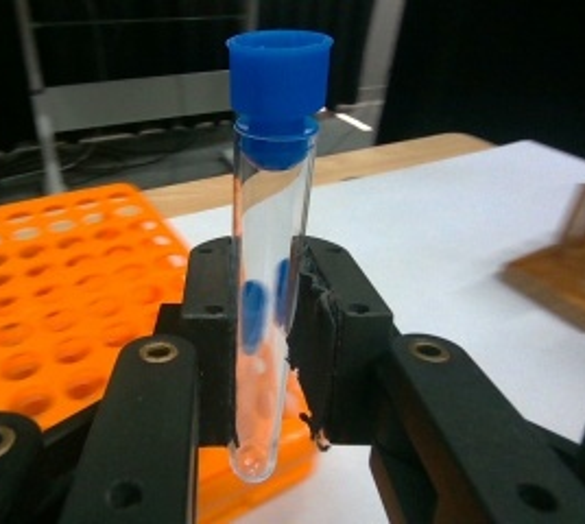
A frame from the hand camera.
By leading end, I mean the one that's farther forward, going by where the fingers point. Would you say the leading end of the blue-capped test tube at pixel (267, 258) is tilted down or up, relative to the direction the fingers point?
down

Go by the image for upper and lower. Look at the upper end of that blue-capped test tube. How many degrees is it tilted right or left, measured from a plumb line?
2 degrees left

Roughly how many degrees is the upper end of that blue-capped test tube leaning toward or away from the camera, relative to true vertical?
3 degrees away

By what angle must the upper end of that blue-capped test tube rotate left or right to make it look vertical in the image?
turn it 3 degrees left

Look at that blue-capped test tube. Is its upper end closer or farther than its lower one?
closer

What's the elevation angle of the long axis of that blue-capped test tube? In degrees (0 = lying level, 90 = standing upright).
87 degrees

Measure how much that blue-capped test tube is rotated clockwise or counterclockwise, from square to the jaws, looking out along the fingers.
0 degrees

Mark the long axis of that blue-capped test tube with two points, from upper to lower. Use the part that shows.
(279, 30) and (253, 482)

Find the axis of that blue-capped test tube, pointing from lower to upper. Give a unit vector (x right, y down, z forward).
x=0.08, y=-0.85, z=-0.53

